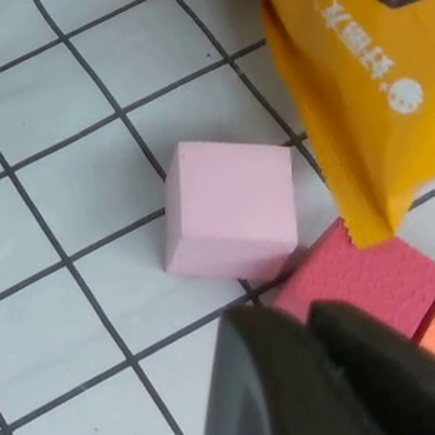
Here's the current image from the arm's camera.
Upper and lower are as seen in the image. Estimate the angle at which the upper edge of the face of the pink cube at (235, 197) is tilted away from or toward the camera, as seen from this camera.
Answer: away from the camera by 24°
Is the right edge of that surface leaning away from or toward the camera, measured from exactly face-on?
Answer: away from the camera
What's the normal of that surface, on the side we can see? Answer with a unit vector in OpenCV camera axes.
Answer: [0.22, -0.39, -0.90]
